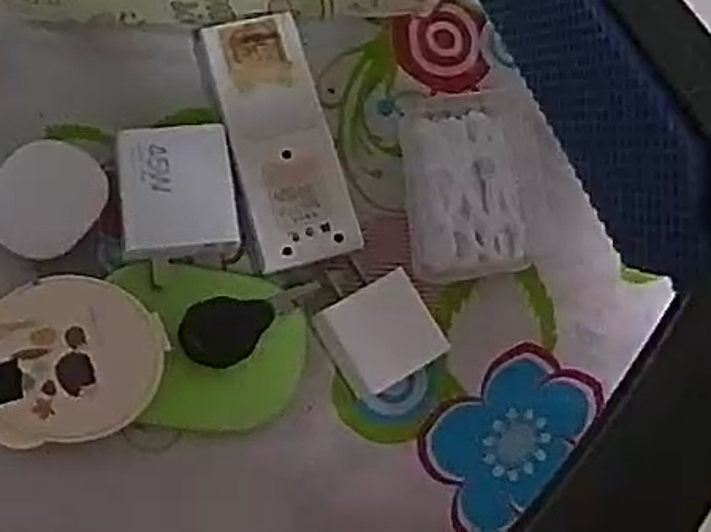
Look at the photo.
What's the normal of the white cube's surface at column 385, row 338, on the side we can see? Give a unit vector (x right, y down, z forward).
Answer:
x=0.28, y=-0.22, z=-0.93
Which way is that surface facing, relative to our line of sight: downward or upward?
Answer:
upward
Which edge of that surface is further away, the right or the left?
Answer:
the right edge
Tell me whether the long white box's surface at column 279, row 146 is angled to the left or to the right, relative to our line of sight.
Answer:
to the right
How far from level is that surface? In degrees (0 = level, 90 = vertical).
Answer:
1°
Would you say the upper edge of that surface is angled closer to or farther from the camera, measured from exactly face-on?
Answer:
farther from the camera
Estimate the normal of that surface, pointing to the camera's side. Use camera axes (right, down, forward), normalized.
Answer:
x=0.28, y=-0.18, z=-0.94
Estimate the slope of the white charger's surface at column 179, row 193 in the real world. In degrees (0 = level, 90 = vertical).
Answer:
4°
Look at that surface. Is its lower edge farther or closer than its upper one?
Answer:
closer
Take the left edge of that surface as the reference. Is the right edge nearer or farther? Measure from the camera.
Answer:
farther
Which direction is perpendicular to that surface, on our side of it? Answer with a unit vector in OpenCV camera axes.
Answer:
x=0.33, y=-0.18, z=-0.93
